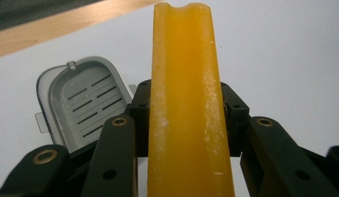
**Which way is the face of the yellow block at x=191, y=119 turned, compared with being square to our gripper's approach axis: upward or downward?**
Up.

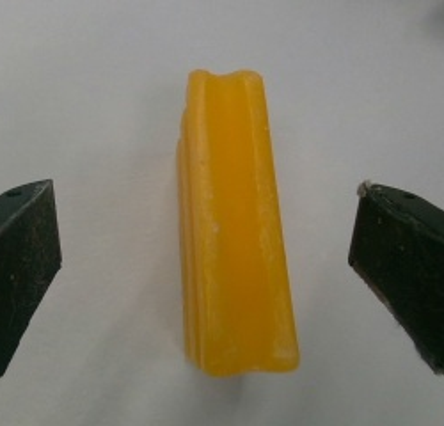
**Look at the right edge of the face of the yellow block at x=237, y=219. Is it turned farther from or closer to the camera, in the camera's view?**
Farther.

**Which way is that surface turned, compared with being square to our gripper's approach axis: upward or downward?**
Up.

